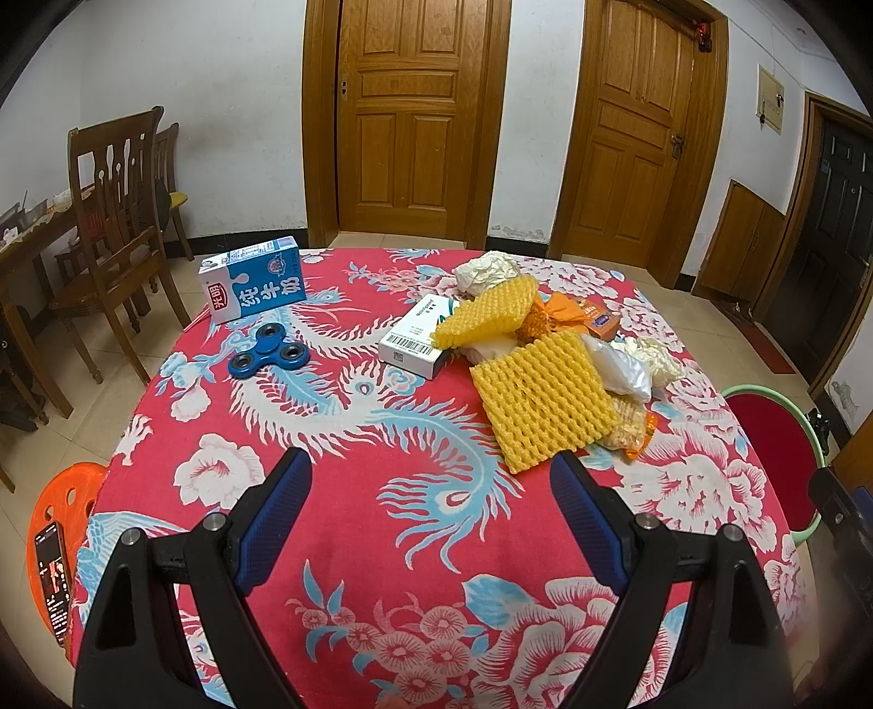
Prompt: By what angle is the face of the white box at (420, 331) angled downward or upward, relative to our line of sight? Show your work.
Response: Normal (right, down, forward): [0.06, -0.75, -0.65]
Result: upward by 53 degrees

